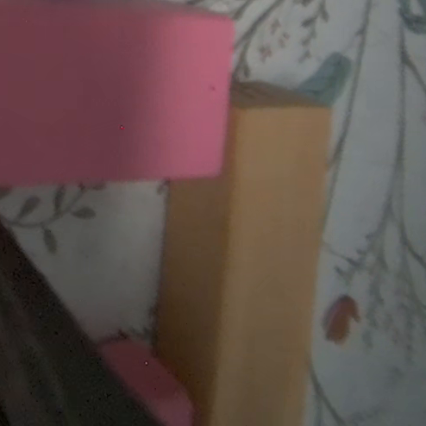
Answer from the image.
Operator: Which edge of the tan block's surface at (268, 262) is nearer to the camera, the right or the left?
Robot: Left.
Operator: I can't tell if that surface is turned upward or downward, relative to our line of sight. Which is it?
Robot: Down.
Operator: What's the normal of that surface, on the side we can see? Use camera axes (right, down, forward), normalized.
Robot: x=0.69, y=0.39, z=-0.60
